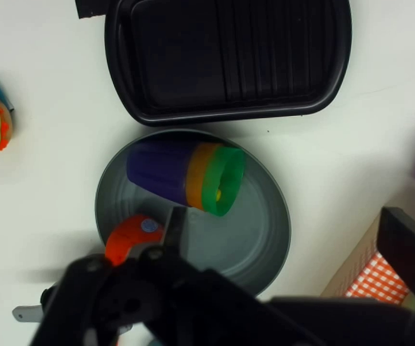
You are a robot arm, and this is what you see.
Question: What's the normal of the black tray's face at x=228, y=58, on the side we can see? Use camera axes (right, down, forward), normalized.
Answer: x=-0.24, y=0.29, z=-0.93

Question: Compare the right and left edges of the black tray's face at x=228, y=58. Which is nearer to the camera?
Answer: right

